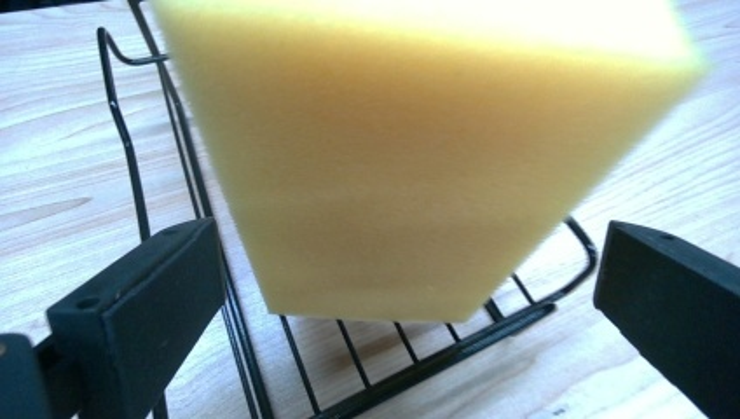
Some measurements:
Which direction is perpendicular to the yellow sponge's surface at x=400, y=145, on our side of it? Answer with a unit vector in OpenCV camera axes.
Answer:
[-0.02, 0.83, -0.56]
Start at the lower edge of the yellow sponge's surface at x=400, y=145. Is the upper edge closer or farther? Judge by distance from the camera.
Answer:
Closer.
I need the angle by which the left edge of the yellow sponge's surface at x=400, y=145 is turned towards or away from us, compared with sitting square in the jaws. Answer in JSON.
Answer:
{"direction": "away", "degrees": 1}
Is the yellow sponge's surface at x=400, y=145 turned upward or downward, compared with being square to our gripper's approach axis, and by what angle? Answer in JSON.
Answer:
{"direction": "down", "degrees": 37}
